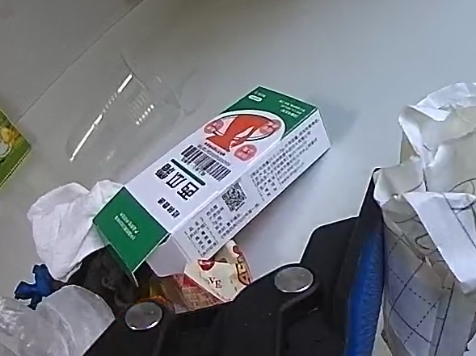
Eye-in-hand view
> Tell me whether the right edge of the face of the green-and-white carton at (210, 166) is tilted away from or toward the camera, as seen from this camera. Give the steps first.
Normal (right, down, forward): (-0.35, -0.70, -0.62)
Result: Toward the camera
